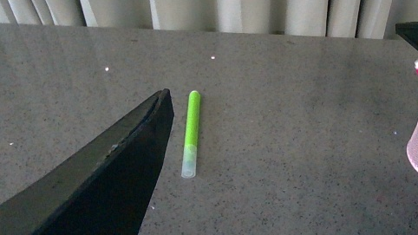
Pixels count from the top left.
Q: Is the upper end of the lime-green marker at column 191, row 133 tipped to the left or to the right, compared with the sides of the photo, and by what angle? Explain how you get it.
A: Ends: upper column 195, row 91; lower column 187, row 177
Result: Right by 5 deg.
